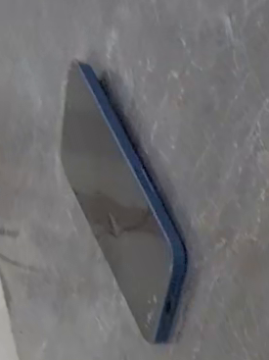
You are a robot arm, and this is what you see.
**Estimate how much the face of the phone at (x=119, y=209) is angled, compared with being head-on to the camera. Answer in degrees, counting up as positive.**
0

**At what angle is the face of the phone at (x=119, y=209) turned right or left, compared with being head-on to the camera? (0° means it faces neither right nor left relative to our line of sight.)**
Left by 71°.

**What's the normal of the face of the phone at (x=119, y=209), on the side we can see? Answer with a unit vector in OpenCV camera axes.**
x=-0.94, y=-0.02, z=-0.35

